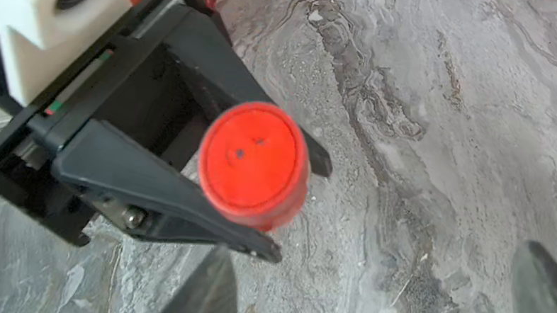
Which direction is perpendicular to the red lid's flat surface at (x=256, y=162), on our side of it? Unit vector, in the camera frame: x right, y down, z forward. (-0.14, -0.29, -0.95)
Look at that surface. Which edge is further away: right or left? Left.
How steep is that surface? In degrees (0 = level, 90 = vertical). 20 deg.
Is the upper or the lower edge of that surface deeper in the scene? Upper.
